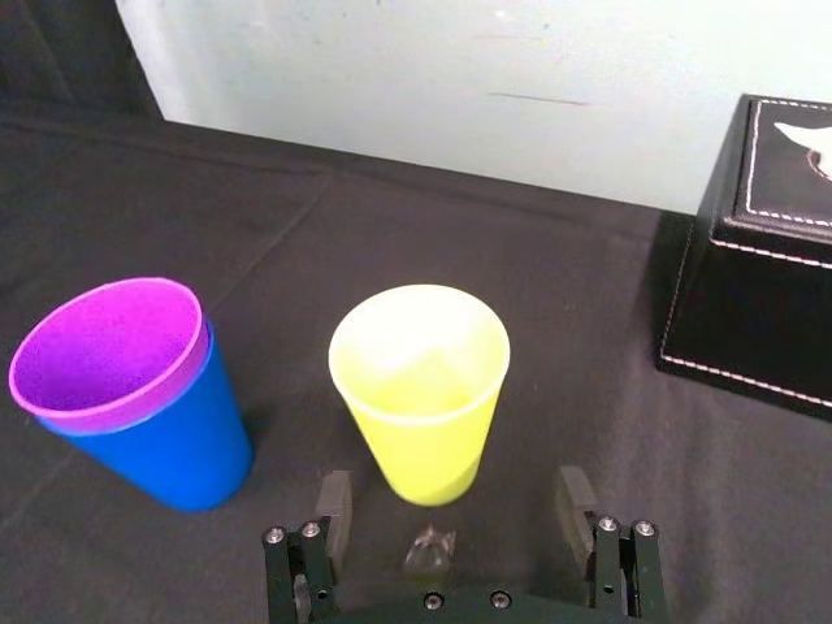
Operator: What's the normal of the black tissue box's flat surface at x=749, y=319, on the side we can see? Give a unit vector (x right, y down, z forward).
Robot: x=-0.44, y=0.66, z=-0.60
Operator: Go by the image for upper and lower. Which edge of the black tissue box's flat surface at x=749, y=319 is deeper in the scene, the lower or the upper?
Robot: The lower edge.
